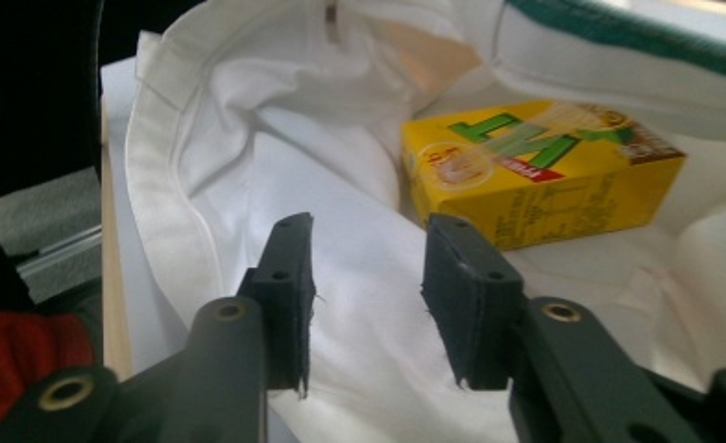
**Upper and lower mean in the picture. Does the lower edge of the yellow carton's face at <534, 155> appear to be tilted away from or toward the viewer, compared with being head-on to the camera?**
toward

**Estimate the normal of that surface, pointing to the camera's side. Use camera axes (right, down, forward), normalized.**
[-0.08, -0.70, -0.71]

